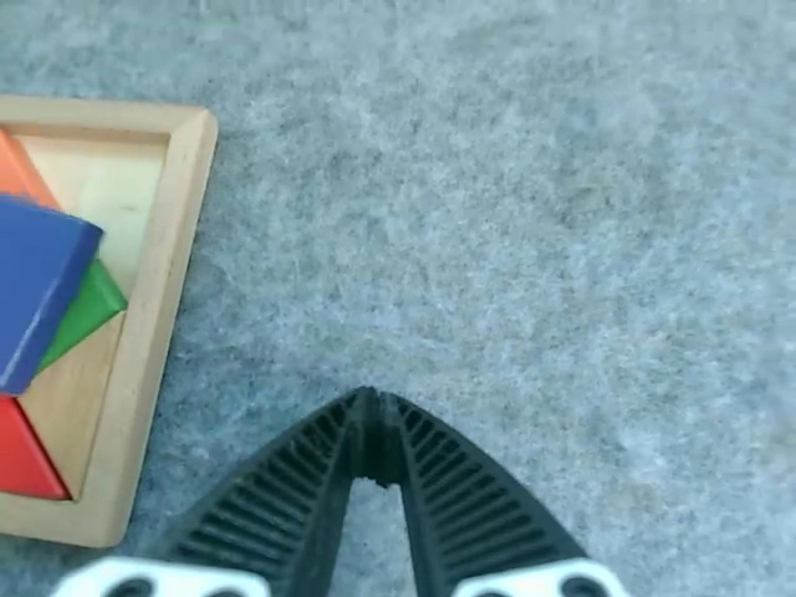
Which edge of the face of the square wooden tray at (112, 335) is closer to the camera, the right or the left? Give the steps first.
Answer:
Normal (right, down, forward): x=-0.10, y=-0.25, z=-0.96
Result: The right edge.
